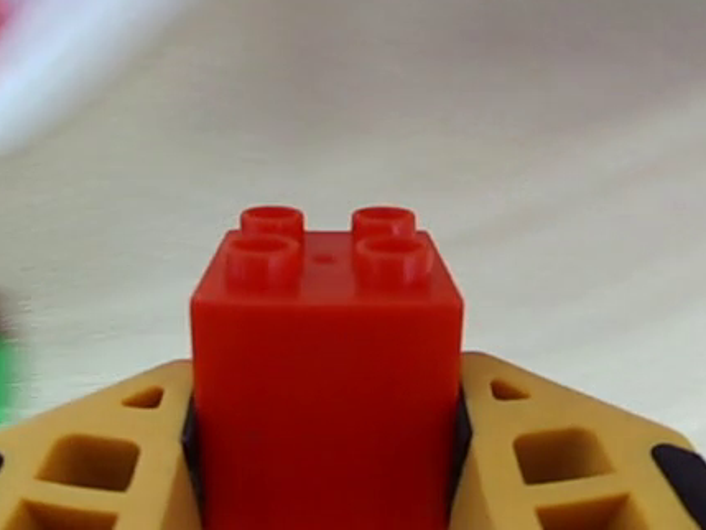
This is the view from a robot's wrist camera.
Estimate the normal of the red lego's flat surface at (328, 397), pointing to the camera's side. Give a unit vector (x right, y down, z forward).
x=0.07, y=0.30, z=-0.95
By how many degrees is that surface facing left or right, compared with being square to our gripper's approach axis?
Right by 1°
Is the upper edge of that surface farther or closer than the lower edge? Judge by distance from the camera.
Closer
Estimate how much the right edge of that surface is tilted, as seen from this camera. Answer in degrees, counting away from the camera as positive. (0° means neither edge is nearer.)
2
